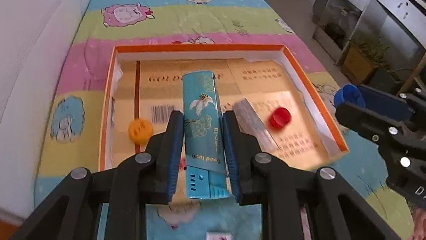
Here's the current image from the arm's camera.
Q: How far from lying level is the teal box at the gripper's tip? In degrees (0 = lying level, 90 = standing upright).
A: 11 degrees.
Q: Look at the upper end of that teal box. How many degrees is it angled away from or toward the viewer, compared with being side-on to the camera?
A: Away by 19 degrees.
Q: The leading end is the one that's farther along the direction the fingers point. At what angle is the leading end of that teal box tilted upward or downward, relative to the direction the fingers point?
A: Up by 37 degrees.
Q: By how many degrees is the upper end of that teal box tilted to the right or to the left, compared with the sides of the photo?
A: Left by 3 degrees.
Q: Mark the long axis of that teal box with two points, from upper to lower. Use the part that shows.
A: x=200, y=71 and x=208, y=199
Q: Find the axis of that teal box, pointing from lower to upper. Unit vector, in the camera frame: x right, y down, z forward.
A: (-0.08, -0.93, 0.37)
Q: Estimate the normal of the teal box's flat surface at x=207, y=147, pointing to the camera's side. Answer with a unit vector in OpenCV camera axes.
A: (0.11, -0.37, -0.92)
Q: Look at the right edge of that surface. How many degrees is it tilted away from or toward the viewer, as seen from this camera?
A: Away by 5 degrees.
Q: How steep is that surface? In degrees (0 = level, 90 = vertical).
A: 12 degrees.
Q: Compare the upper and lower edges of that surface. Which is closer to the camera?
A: Lower.
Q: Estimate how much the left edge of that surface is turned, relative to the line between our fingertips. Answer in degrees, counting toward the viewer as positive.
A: 3
